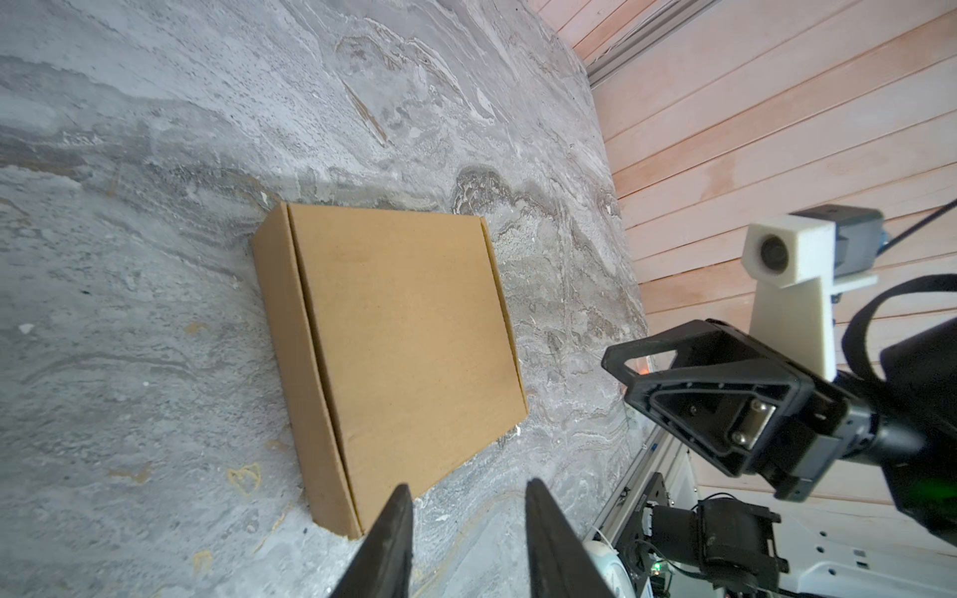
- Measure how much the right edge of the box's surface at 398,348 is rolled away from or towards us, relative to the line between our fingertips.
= 45 degrees away from us
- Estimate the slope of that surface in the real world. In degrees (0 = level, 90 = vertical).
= 0 degrees
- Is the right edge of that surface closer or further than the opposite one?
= Further
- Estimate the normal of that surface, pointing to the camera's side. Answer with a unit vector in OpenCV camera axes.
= x=0.73, y=-0.21, z=-0.66
